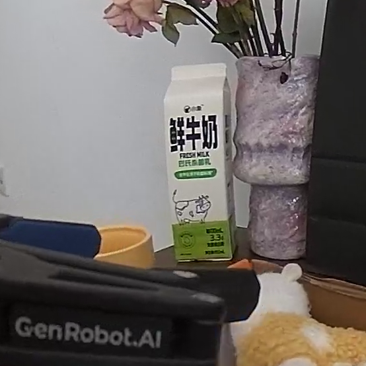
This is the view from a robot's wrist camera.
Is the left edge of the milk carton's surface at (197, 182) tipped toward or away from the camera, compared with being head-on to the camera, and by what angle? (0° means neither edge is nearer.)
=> Away by 11°
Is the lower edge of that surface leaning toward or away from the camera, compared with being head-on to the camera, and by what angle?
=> Away by 10°
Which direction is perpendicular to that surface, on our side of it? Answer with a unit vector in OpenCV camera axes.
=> x=-0.21, y=0.17, z=-0.96
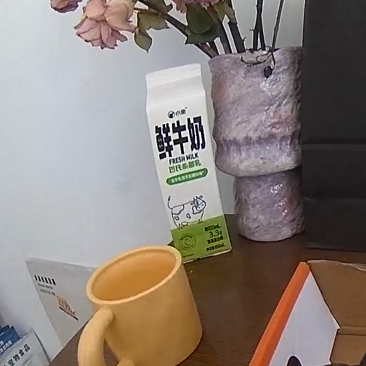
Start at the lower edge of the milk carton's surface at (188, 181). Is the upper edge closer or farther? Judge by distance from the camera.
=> Closer
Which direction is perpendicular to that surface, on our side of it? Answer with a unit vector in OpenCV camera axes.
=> x=0.01, y=0.24, z=-0.97
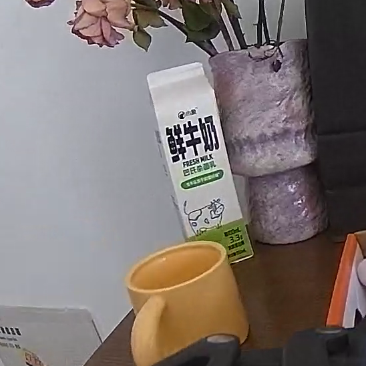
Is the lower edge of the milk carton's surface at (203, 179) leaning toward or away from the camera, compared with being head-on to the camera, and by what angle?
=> Away by 9°
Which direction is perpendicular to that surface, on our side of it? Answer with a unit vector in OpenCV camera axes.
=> x=0.15, y=0.16, z=-0.98
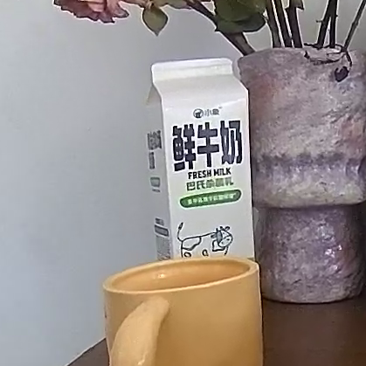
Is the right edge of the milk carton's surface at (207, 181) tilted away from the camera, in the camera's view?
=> Yes
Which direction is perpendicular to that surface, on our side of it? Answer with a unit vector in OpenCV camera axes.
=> x=0.24, y=0.02, z=-0.97
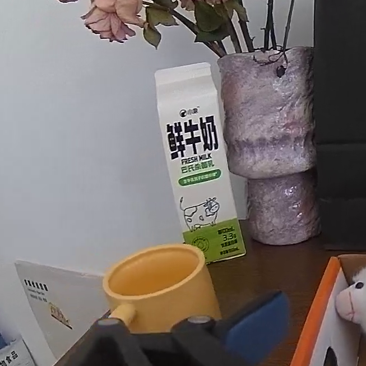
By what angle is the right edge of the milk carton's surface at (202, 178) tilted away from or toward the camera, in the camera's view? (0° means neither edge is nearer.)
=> Away by 6°
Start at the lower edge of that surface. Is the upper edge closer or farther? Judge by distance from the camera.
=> Closer
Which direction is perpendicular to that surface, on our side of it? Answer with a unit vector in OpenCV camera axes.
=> x=0.05, y=0.21, z=-0.98
